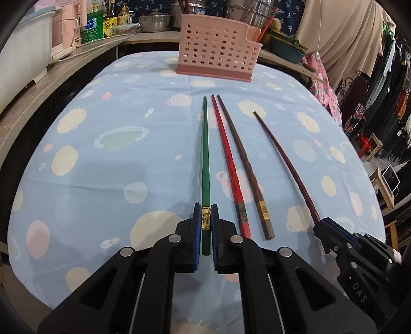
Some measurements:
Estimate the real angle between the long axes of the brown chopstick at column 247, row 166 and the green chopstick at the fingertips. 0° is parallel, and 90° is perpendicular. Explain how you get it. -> Ends: upper column 217, row 95; lower column 270, row 239
Axis, lower to upper (right, down, forward): (-0.16, -0.82, 0.56)
Other ends: upper column 204, row 96; lower column 206, row 256
Other axis, lower to upper: (-0.01, -0.77, 0.64)
Result: 11 degrees
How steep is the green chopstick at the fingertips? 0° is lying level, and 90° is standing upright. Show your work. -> Ends: upper column 204, row 96; lower column 206, row 256
Axis, lower to upper (right, down, forward): (-0.01, -0.77, 0.64)
Up: (0.15, -0.57, -0.81)
Result: 5 degrees
